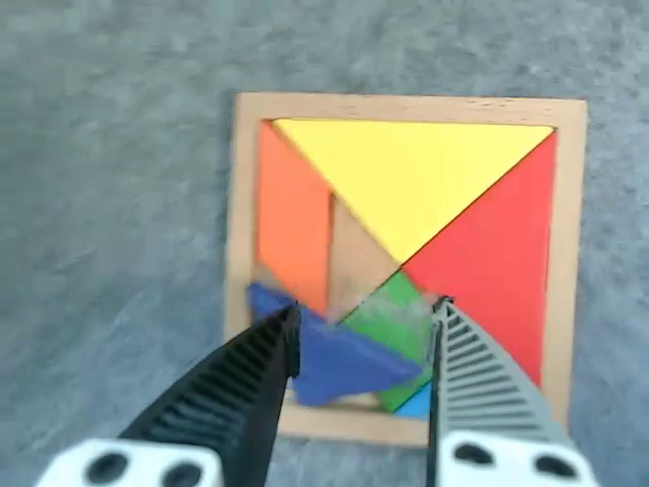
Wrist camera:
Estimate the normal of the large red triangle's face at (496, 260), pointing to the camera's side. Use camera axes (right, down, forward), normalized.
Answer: x=-0.09, y=-0.02, z=-1.00
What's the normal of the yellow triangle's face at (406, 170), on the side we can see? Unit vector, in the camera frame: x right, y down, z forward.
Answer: x=-0.11, y=-0.05, z=-0.99
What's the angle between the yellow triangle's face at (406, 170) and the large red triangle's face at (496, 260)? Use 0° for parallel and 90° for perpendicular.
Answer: 2 degrees
